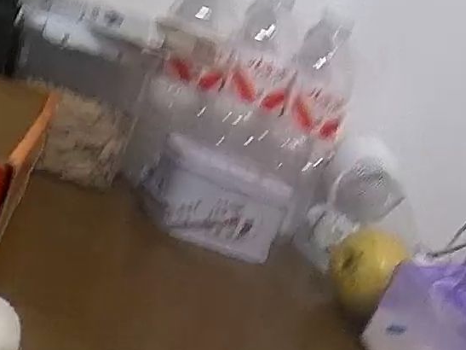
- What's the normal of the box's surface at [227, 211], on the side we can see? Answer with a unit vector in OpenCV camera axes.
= x=0.35, y=0.25, z=-0.90
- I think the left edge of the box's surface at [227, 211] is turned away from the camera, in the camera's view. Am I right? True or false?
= false
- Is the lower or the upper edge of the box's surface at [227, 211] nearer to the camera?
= upper
